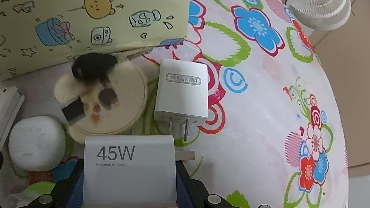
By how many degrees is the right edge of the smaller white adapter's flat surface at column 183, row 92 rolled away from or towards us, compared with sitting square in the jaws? 6 deg towards
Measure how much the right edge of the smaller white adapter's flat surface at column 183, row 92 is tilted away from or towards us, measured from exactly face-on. 11 deg away
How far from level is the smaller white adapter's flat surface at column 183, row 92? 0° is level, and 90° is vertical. 2 deg
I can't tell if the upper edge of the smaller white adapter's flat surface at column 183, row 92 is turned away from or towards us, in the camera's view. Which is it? away
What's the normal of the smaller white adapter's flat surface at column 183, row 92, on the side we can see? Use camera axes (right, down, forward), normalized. x=0.18, y=-0.34, z=-0.92
